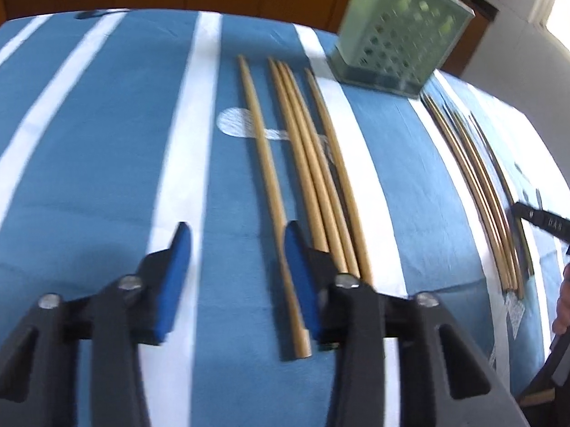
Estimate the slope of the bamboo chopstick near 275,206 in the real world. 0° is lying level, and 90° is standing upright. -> 1°
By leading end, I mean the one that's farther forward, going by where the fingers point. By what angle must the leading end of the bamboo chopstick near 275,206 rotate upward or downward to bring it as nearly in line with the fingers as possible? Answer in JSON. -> {"turn": "down", "degrees": 37}
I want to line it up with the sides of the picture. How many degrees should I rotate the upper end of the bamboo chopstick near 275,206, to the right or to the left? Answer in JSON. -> {"turn": "right", "degrees": 11}
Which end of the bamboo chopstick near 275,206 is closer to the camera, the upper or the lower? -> the lower end
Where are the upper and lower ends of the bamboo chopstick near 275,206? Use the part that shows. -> 242,55 and 301,358
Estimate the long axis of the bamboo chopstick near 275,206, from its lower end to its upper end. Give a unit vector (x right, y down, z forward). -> x=-0.19, y=-0.89, z=0.42
